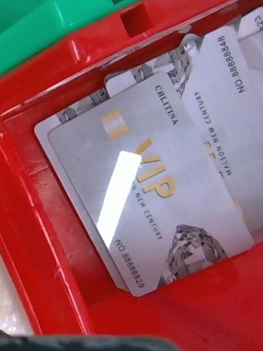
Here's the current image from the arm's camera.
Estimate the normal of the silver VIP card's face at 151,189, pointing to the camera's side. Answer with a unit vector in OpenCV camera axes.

x=0.35, y=0.09, z=-0.93

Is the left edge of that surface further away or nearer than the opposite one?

Nearer

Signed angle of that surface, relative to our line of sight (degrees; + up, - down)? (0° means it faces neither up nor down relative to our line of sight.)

-8

